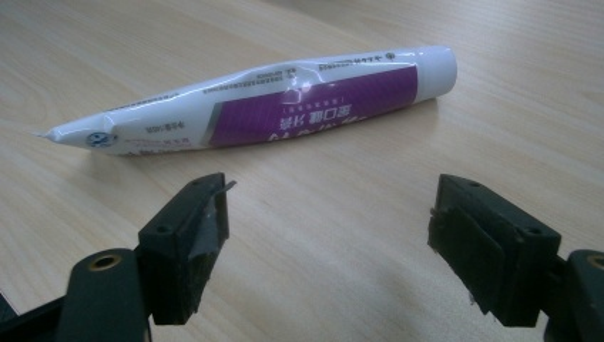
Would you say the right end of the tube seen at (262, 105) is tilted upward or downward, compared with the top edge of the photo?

upward

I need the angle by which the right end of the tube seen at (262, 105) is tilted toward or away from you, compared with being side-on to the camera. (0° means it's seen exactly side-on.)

away from me by 6°

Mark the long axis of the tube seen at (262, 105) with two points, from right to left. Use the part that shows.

(456, 68) and (49, 148)

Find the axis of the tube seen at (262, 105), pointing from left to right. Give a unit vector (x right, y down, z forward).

(0.96, -0.22, 0.15)

